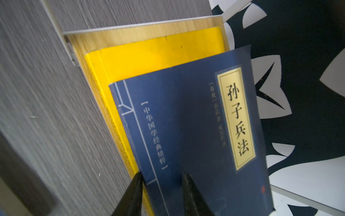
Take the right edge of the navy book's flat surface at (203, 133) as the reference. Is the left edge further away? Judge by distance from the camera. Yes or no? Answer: no
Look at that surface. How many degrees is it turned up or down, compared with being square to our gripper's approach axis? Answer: up by 26°
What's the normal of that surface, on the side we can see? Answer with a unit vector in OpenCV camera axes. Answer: [0.44, 0.01, -0.90]
